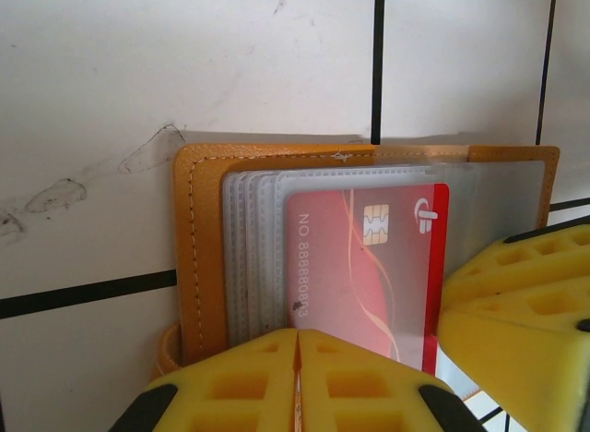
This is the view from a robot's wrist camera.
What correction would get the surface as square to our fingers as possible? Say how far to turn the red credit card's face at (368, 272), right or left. Turn it 27 degrees left.
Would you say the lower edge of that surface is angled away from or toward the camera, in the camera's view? Away.
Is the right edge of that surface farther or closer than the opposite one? Farther.
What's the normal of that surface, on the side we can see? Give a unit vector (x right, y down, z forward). x=0.44, y=0.17, z=-0.88
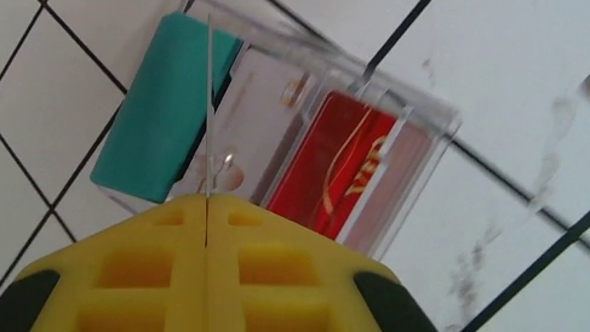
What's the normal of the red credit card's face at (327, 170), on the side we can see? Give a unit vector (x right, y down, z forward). x=-0.11, y=0.27, z=-0.96
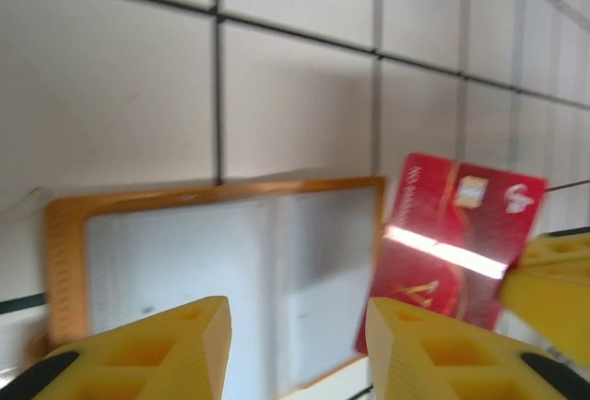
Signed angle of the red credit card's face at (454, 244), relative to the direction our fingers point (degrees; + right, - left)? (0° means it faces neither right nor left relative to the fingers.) -5
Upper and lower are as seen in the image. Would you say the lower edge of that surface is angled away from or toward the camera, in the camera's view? Away.
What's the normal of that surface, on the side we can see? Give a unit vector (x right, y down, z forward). x=-0.09, y=0.23, z=-0.97
